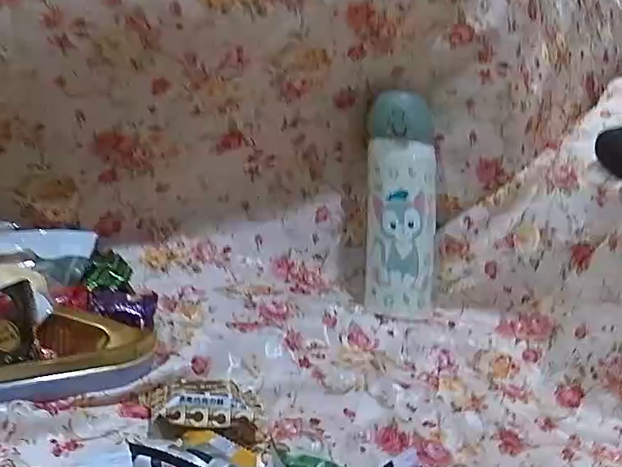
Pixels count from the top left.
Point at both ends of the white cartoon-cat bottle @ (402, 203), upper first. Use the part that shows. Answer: (402, 89) and (393, 317)
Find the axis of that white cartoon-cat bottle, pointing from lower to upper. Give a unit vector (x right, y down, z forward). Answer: (0.09, -0.99, -0.06)
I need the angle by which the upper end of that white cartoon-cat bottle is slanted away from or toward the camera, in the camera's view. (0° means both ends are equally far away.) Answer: 0 degrees
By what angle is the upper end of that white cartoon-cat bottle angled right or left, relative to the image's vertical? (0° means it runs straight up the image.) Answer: 2 degrees right
